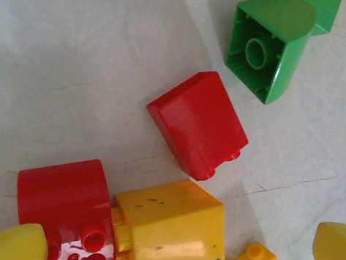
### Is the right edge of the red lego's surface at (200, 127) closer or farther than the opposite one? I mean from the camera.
farther

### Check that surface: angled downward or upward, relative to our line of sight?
downward

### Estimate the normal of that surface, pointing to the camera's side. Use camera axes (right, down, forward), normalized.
x=0.36, y=0.17, z=-0.92

